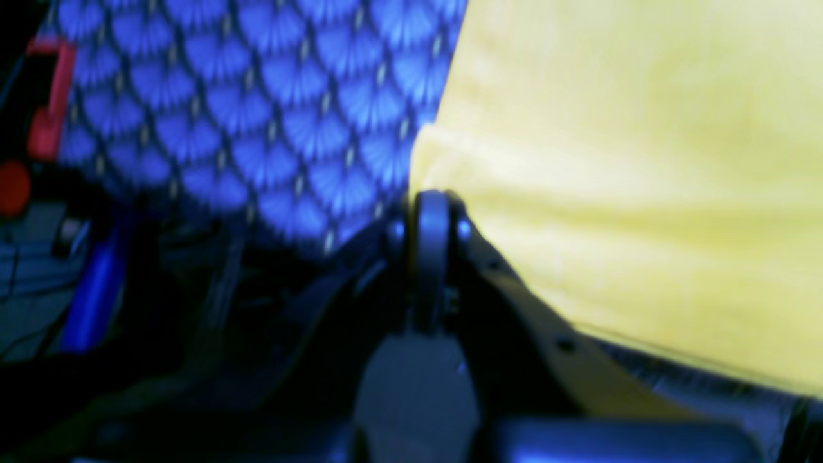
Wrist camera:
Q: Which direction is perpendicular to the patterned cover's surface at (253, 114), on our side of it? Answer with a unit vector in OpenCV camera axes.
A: (-0.05, -0.01, -1.00)
